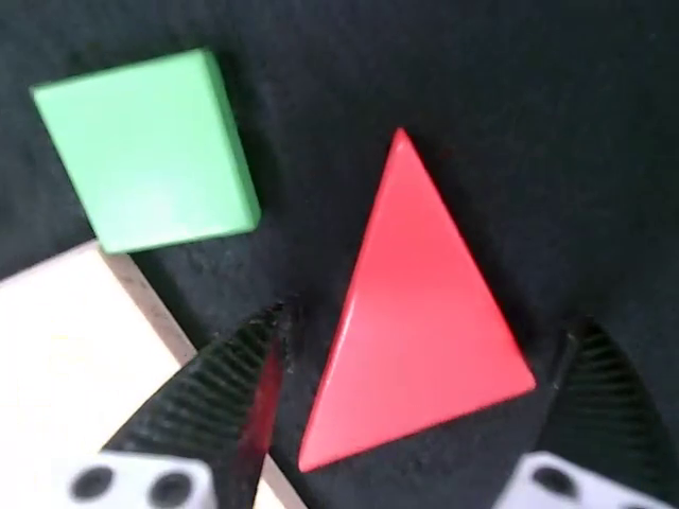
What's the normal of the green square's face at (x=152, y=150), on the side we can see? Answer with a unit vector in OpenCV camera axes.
[-0.04, 0.46, -0.88]
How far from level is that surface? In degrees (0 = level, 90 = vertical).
1°
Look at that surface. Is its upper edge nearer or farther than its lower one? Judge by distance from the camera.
nearer
